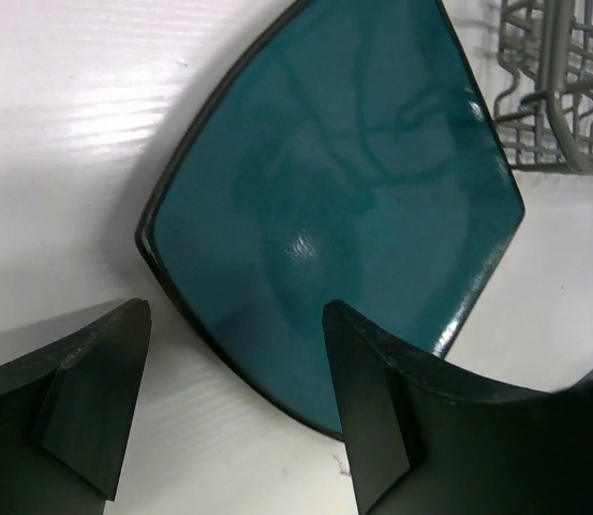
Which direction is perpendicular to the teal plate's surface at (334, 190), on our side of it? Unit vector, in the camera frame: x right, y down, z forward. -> x=0.62, y=0.12, z=-0.78
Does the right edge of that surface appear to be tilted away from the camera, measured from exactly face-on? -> Yes
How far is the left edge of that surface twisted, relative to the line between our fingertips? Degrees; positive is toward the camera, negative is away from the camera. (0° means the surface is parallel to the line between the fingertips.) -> 32
